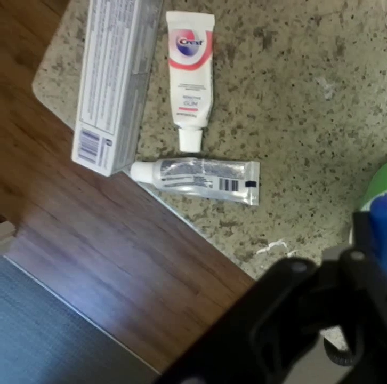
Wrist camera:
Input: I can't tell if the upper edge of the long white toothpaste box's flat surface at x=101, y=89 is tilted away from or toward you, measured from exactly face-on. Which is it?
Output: toward
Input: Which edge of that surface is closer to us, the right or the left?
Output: right
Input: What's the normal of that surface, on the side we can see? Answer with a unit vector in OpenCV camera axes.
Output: [-0.47, 0.35, -0.81]
